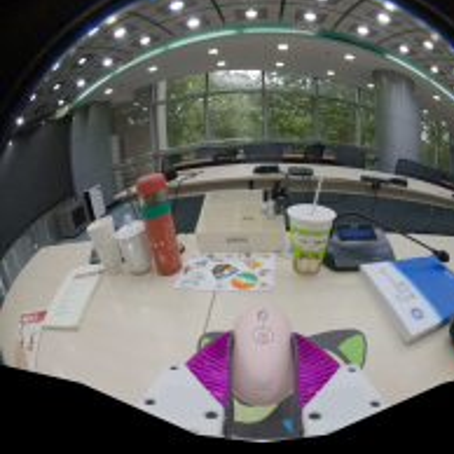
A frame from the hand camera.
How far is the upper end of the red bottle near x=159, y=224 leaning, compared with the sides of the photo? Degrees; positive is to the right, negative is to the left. -13
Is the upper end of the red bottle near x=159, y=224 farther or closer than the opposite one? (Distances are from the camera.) closer
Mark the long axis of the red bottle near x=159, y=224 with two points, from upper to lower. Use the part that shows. x=149, y=175 and x=172, y=274
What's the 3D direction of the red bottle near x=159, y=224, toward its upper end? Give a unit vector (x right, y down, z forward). x=-0.12, y=-0.93, z=-0.34
